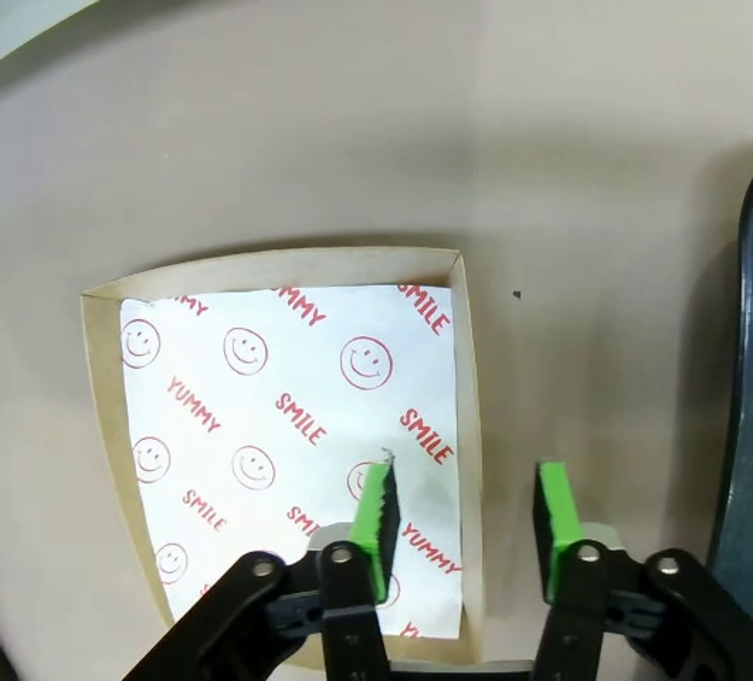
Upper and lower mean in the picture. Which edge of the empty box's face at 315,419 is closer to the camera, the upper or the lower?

Upper.

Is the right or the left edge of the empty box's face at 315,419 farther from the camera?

Left.

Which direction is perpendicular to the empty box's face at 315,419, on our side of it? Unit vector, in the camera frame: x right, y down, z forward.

[-0.25, 0.18, -0.95]

